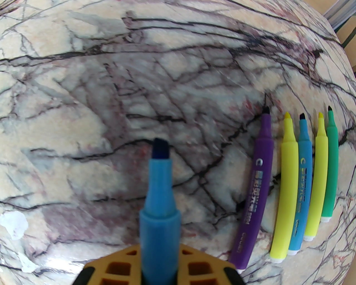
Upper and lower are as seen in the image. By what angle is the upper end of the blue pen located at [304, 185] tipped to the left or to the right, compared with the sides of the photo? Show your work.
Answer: Ends: upper [301, 113]; lower [292, 255]
Result: 4° right
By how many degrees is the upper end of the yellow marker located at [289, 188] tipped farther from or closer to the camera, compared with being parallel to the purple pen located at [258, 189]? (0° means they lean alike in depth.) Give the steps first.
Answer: Ends: upper [287, 112]; lower [276, 262]
Axis, lower to upper (right, down, forward): x=0.06, y=-0.98, z=0.18
Other ends: upper [266, 106]; lower [235, 269]
Other axis, lower to upper: x=0.20, y=-0.96, z=0.20
Result: 6° closer
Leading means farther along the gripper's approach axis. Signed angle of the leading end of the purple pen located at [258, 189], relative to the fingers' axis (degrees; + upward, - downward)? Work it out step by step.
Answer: Ends: upper [266, 106]; lower [235, 269]
Axis, lower to upper (right, down, forward): x=0.20, y=-0.96, z=0.20
Fingers: x=-0.08, y=-0.45, z=0.89
Result: 53
